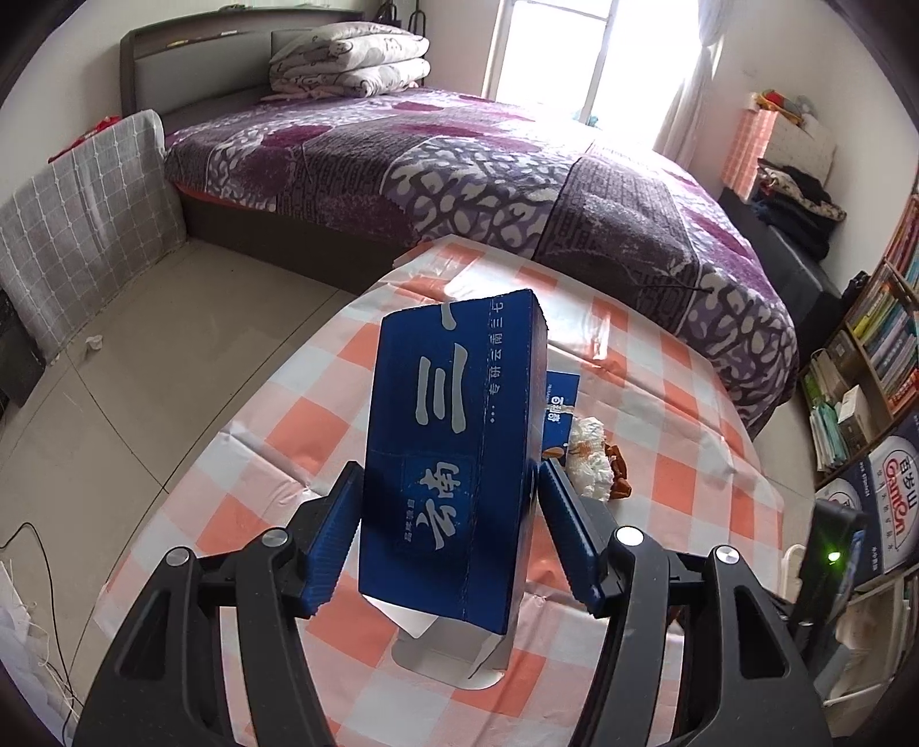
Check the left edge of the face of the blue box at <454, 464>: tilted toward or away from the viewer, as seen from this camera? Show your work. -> Normal (right, down, forward): [-0.29, -0.24, -0.93]
Result: Away.
